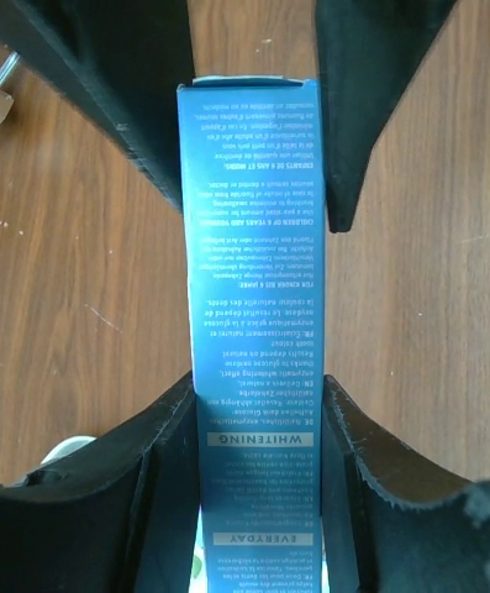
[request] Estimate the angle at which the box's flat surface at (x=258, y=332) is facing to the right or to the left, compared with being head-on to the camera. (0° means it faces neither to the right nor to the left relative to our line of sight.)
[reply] to the left by 5°
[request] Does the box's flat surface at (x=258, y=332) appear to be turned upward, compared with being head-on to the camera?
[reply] no
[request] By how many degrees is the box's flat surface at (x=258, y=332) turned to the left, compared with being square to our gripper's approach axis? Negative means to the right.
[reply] 2
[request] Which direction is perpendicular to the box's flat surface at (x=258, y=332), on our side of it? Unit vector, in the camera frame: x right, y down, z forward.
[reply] (-0.11, 0.21, -0.97)
